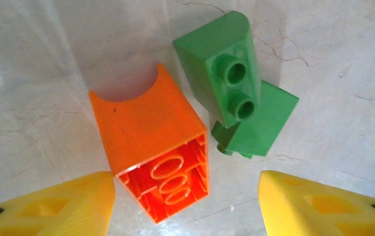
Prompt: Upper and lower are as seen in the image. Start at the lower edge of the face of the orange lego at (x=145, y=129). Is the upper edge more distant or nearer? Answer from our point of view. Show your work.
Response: Normal (right, down, forward): x=-0.19, y=-0.58, z=-0.79
Result: More distant

